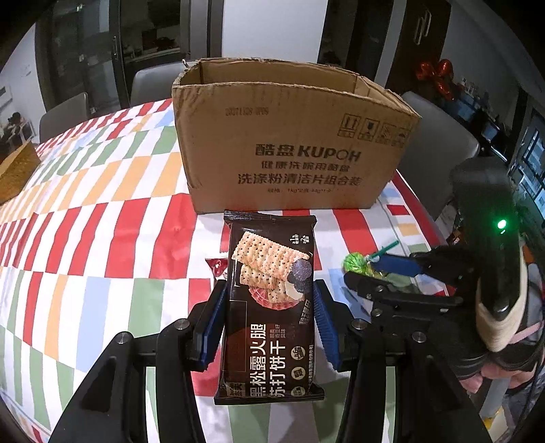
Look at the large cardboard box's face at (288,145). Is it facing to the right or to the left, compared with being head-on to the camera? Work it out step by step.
Normal (right, down, forward): [0.12, 0.81, -0.58]
Result: to the right
